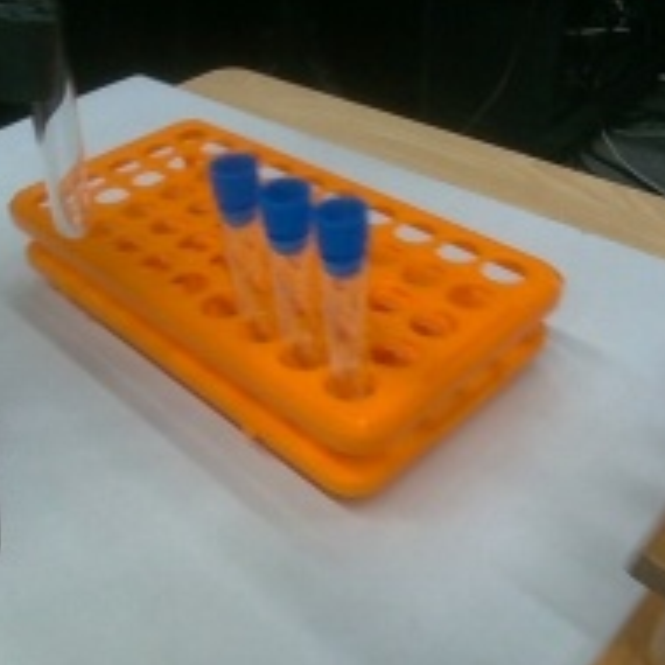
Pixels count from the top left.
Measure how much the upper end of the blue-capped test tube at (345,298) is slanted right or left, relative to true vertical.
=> 1° left
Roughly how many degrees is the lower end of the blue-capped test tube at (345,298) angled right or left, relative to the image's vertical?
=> 2° right
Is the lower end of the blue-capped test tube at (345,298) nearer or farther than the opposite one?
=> Farther
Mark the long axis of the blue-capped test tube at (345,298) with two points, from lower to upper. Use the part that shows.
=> (349,397) and (341,197)
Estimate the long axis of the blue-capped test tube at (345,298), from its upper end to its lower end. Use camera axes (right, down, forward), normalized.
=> [0.04, 0.72, 0.69]
